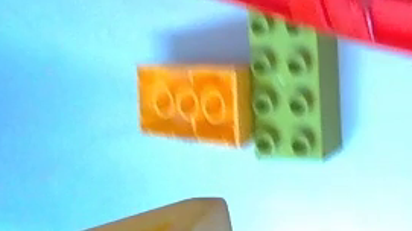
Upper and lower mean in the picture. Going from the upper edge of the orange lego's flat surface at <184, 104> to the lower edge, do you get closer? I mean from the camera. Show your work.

Normal (right, down, forward): (-0.71, 0.21, -0.68)
Result: No

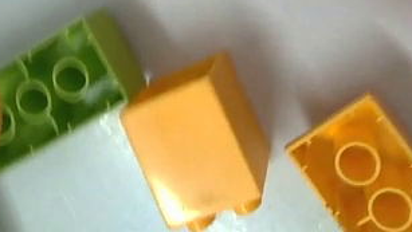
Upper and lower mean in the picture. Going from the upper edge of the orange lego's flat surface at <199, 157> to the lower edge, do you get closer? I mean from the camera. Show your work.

Normal (right, down, forward): (-0.20, 0.33, -0.92)
Result: No

